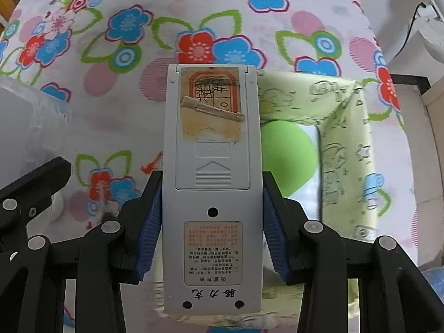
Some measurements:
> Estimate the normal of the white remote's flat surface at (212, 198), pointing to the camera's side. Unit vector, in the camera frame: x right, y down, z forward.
[0.06, -0.11, -0.99]
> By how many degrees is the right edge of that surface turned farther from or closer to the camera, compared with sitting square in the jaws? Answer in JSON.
{"direction": "farther", "degrees": 1}
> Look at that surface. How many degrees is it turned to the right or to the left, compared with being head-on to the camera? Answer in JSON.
{"direction": "right", "degrees": 1}
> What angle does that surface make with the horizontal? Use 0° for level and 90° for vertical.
6 degrees.
